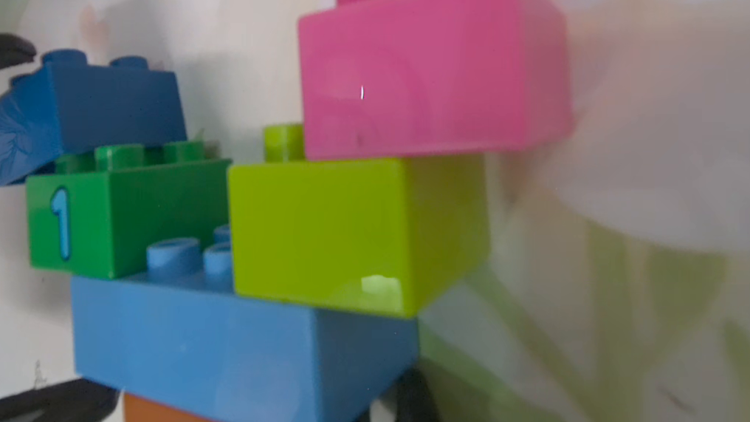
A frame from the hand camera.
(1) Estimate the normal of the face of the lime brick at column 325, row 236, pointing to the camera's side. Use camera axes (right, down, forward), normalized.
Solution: [-0.46, 0.17, -0.87]
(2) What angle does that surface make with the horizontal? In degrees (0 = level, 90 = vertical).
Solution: 3°.
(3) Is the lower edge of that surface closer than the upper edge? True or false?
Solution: False.
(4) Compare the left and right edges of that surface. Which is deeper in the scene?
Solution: Left.
